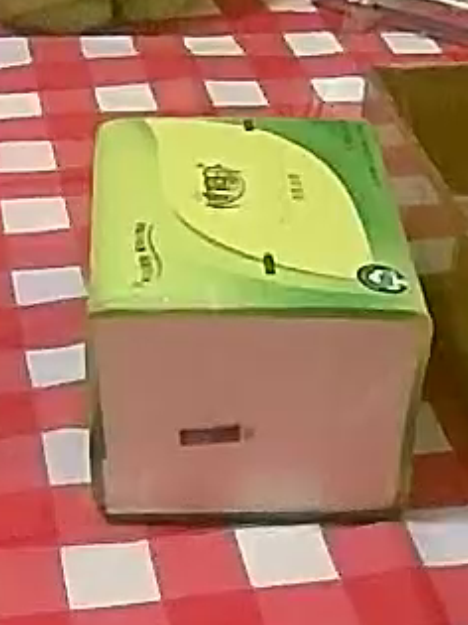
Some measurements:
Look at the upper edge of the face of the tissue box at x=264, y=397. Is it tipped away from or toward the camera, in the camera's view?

toward

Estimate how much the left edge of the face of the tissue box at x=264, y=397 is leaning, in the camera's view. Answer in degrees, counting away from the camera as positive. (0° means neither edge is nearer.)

-5

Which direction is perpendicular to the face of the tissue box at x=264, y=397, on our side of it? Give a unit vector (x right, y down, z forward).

[0.06, 0.54, -0.84]

